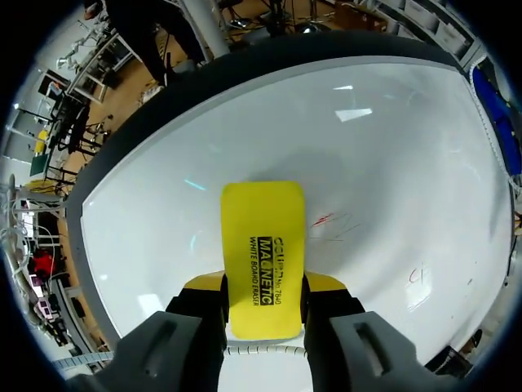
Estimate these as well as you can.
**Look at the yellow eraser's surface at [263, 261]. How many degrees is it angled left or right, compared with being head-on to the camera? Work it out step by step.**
Normal (right, down, forward): x=-0.02, y=-0.06, z=-1.00
Result: 0 degrees.

